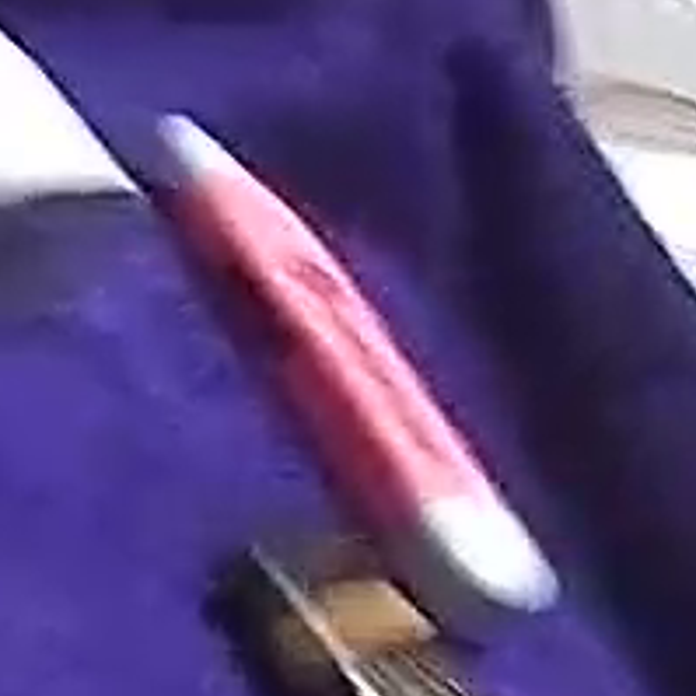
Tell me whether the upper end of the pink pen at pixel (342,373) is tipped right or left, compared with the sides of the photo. left
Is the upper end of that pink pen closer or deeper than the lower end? deeper
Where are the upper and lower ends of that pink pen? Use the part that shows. (164,124) and (510,629)
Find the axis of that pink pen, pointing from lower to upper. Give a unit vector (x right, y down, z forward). x=-0.50, y=-0.71, z=0.48
